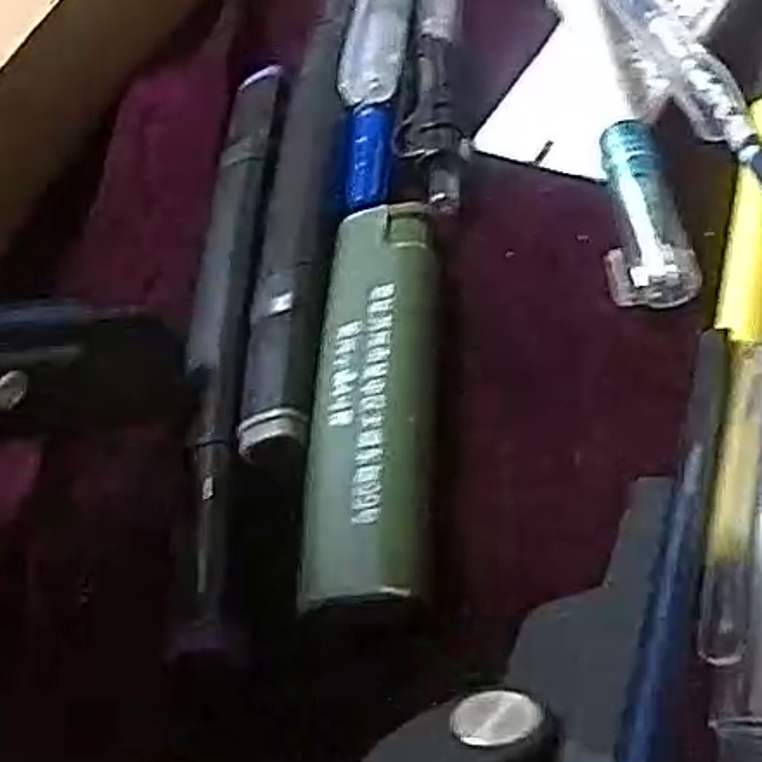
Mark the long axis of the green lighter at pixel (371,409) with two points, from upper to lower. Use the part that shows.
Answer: (395,201) and (357,617)
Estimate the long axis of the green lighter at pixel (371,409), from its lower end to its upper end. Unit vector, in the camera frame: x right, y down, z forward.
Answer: x=0.09, y=-0.80, z=0.59
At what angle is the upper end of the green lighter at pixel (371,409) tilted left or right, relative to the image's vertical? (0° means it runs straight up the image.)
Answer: right by 5°
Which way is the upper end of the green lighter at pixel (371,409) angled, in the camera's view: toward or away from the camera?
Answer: away
